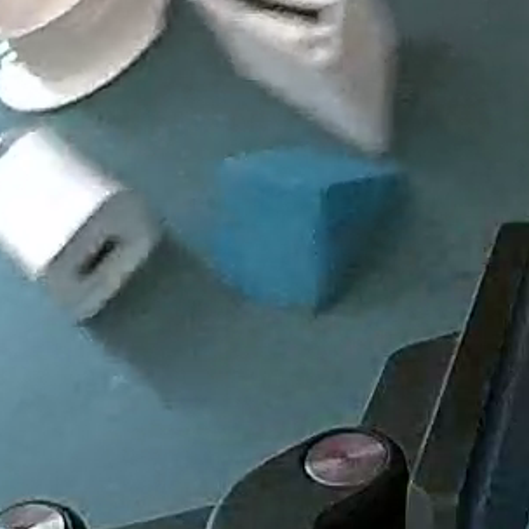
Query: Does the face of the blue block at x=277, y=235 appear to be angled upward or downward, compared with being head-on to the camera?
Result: down
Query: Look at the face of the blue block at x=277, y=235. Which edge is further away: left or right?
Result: left
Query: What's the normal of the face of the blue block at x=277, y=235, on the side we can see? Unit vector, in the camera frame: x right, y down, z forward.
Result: (-0.70, 0.18, -0.69)
